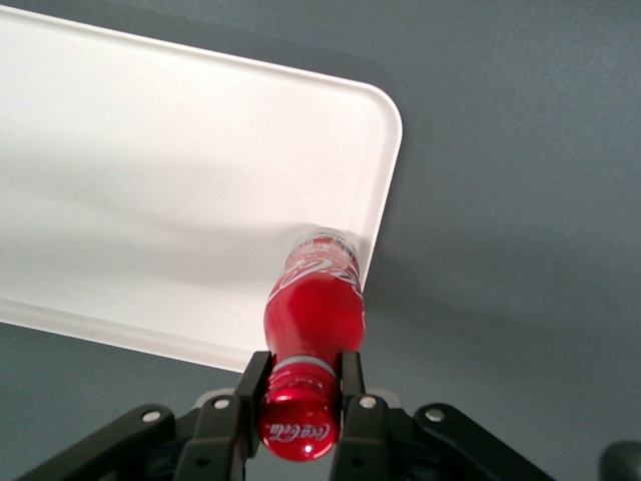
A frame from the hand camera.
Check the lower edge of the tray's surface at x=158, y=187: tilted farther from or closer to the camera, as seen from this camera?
Farther.
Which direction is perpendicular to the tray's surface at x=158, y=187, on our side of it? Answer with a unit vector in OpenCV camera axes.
x=-0.06, y=0.31, z=-0.95
